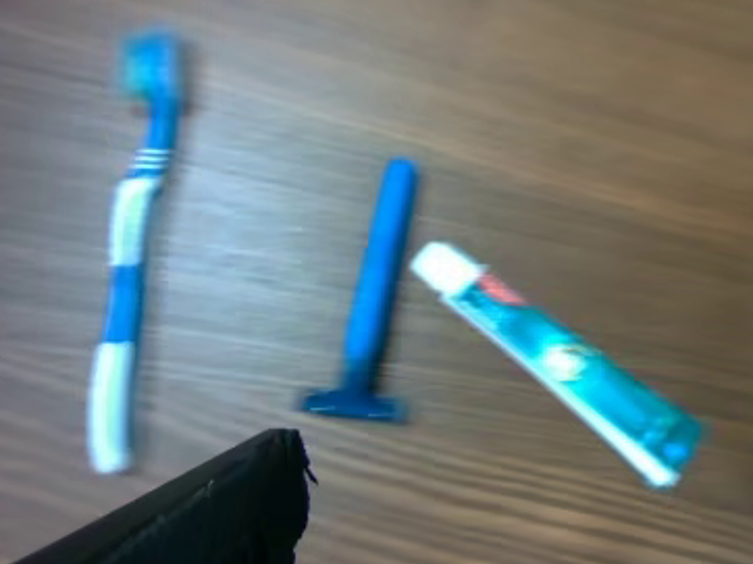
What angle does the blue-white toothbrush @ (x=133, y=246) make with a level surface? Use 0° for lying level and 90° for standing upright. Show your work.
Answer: Ends: upper (x=170, y=34); lower (x=94, y=474)
Axis, lower to upper (right, down, forward): (0.06, -0.98, 0.16)
Up: (-0.16, -0.18, -0.97)
Result: 0 degrees.
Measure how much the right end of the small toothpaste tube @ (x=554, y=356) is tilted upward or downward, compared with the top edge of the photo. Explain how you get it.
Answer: Ends: right (x=689, y=464); left (x=421, y=249)
Result: 39 degrees down.
